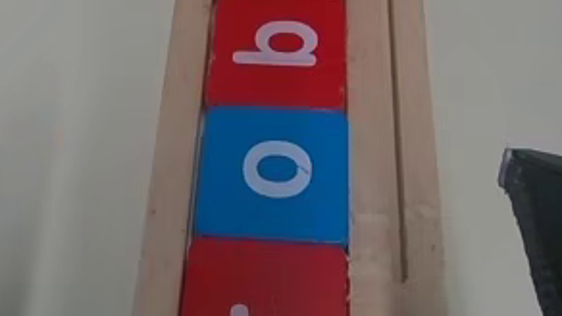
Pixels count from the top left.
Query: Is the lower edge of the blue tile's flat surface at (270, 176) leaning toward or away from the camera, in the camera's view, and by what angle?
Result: toward by 27 degrees
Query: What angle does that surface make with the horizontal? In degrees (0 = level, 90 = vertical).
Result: 0 degrees
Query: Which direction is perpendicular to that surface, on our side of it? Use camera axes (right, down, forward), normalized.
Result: x=0.02, y=-0.48, z=-0.88
